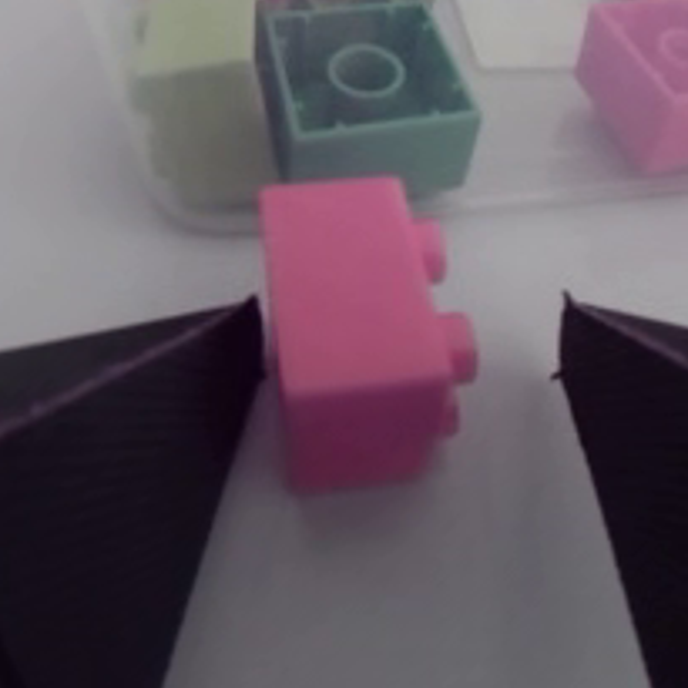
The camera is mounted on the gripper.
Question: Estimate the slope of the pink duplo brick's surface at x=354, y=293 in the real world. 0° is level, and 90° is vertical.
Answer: 5°

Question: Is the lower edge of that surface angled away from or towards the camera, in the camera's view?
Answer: towards

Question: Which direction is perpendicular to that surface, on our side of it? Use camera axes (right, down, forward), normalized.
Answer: [0.03, -0.45, -0.89]

